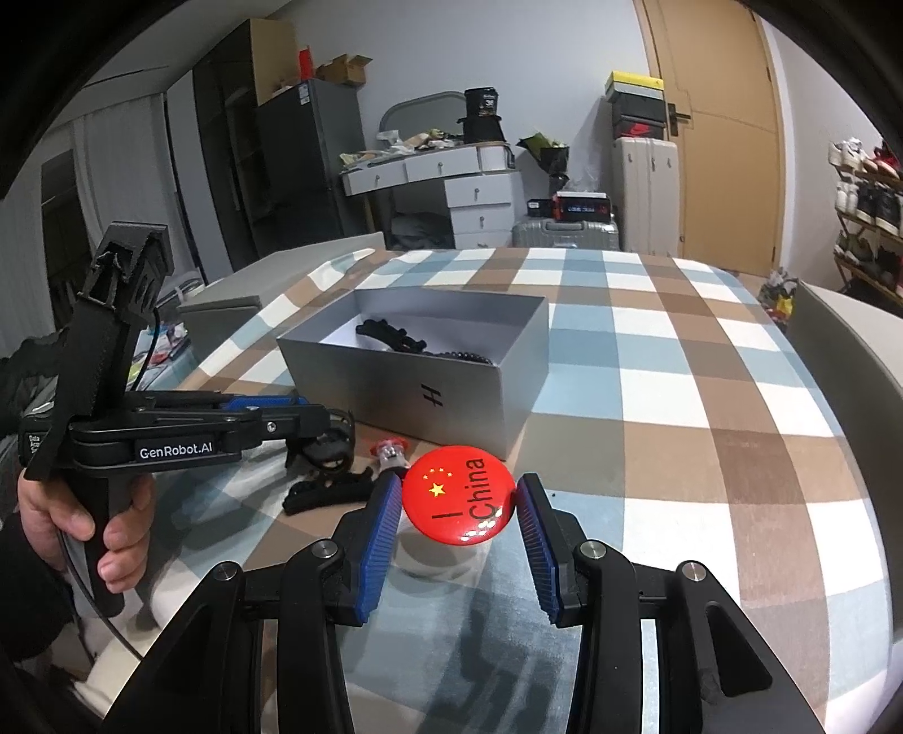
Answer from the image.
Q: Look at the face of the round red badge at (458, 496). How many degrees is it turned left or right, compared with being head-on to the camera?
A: 2° right.
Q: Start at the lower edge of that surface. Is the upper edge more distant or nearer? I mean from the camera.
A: More distant.
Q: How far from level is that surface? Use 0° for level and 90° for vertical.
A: 14°.
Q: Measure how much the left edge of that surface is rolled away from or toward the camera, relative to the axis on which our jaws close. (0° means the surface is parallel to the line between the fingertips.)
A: 1° toward the camera.
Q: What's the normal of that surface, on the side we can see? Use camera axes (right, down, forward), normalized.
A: [0.01, -0.74, -0.67]
